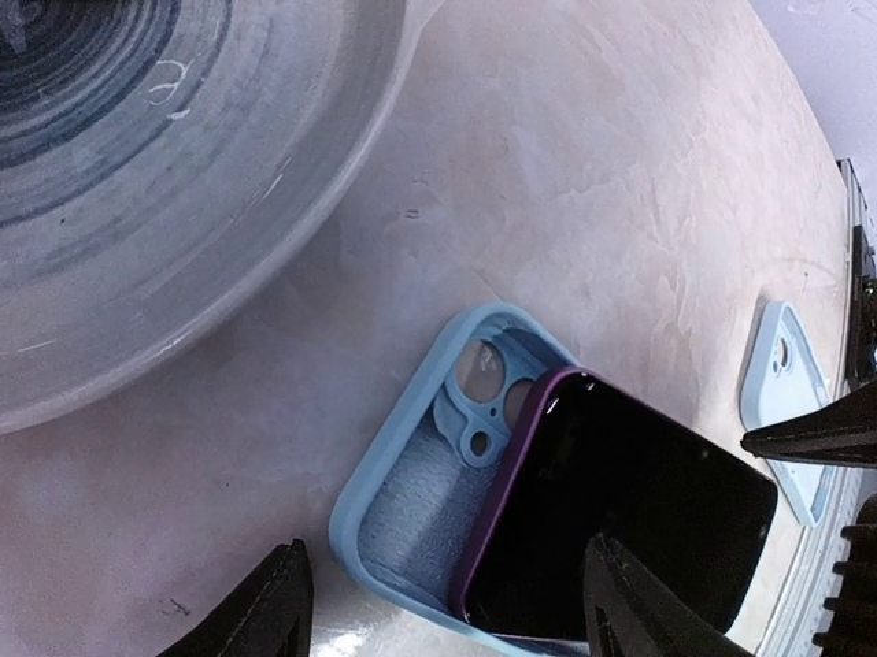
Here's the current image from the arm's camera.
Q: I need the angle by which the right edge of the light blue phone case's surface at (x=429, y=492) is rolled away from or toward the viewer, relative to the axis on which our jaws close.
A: away by 28 degrees
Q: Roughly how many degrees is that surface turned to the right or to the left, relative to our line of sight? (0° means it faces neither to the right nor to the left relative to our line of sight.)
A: right by 27 degrees
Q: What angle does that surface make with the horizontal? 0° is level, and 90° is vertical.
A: 1 degree
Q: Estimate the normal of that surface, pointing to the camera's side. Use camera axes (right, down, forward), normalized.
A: [0.46, -0.11, -0.88]
